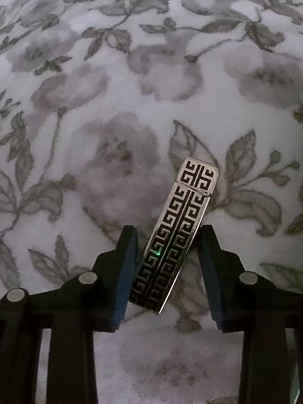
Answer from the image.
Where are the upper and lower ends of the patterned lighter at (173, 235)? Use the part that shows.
(203, 161) and (141, 306)
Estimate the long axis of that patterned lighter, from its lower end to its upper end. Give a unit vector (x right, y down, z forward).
(0.40, -0.91, 0.12)
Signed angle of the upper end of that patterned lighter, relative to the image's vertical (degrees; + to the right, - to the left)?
23
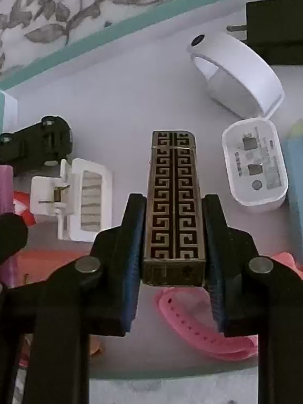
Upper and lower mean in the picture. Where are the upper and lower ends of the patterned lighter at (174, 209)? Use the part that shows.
(171, 130) and (176, 287)
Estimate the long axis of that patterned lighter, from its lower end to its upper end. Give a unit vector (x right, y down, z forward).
(0.03, -0.68, 0.74)
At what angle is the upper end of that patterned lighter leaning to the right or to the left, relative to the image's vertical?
to the left by 2°
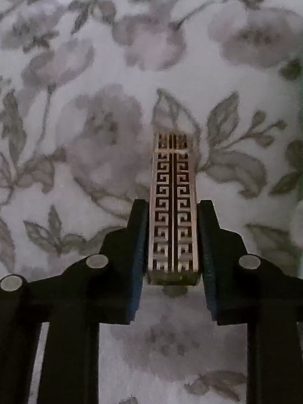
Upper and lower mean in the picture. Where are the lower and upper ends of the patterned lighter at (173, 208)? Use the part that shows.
(173, 286) and (172, 130)
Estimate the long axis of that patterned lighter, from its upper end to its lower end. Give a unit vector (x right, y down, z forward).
(-0.05, 0.76, -0.65)
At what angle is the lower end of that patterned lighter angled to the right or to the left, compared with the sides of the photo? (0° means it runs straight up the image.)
0°
